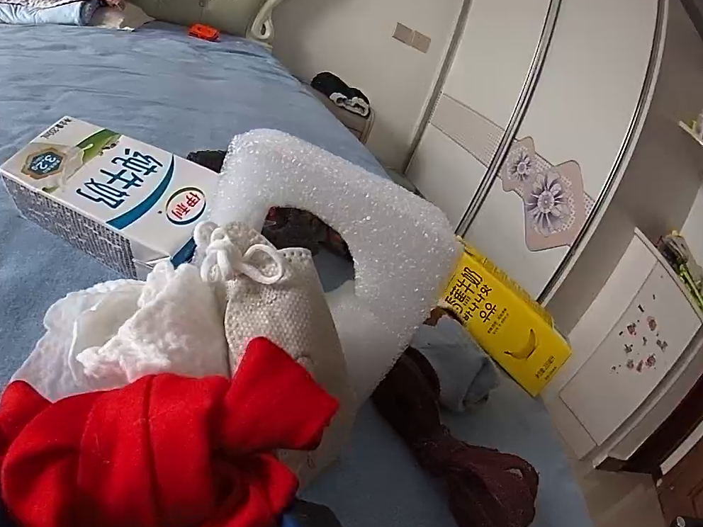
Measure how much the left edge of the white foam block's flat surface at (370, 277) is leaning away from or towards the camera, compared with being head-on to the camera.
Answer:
Away by 3°
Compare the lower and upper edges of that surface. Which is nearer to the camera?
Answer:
Upper
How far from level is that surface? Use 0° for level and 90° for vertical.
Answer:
85°
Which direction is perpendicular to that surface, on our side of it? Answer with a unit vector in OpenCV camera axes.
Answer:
(-0.08, 0.35, -0.93)
